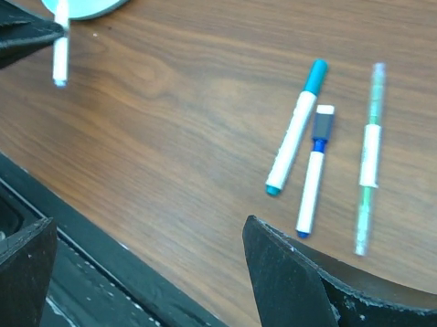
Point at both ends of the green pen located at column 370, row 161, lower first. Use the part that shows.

column 359, row 255 and column 380, row 63

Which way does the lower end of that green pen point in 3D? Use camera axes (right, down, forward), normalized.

(-0.15, 0.96, -0.22)

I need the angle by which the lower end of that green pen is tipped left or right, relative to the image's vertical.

6 degrees left.

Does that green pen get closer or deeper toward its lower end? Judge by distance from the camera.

Closer.

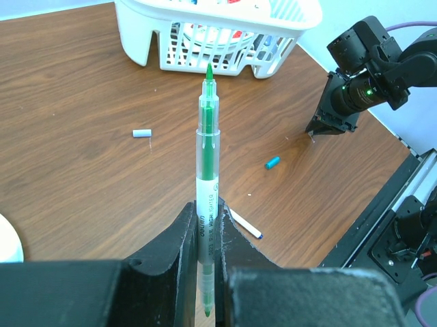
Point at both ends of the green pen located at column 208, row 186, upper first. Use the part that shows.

column 209, row 64 and column 206, row 316

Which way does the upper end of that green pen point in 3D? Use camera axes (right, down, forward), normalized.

(0.03, -0.93, -0.36)

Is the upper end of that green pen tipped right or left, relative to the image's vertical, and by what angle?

1 degree right.

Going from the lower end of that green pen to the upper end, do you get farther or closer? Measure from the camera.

Closer.

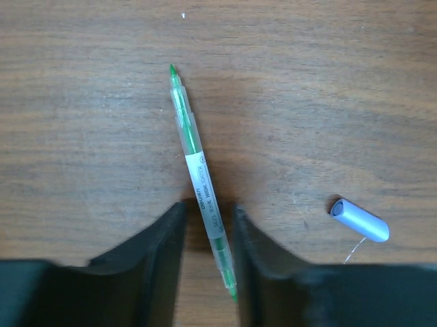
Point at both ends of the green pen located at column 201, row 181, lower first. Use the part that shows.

column 234, row 301 and column 170, row 65

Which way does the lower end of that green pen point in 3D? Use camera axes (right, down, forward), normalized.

(0.25, 0.96, 0.16)

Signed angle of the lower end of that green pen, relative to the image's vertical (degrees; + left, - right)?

-15

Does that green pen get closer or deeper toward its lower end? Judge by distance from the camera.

Deeper.

